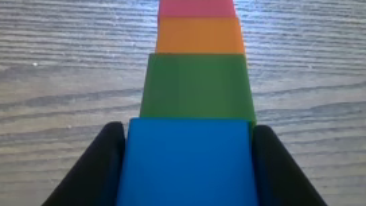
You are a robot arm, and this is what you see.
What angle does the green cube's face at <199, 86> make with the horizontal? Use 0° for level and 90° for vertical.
84°
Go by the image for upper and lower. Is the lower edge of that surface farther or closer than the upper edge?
closer
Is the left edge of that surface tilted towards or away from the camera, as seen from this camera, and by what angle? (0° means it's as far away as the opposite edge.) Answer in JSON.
{"direction": "towards", "degrees": 2}
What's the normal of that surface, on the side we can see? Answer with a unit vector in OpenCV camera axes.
x=0.00, y=-0.71, z=-0.70
